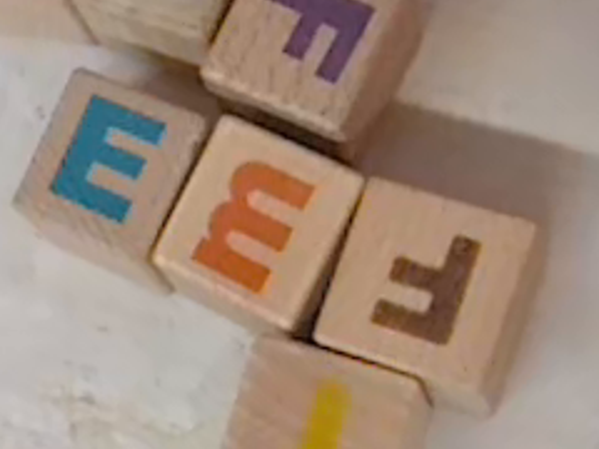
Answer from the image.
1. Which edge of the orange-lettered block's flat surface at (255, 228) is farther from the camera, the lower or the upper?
The upper edge
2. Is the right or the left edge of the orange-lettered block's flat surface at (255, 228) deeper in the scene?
The left edge
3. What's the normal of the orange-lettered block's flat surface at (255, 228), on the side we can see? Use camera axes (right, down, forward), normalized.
(-0.12, -0.28, -0.95)
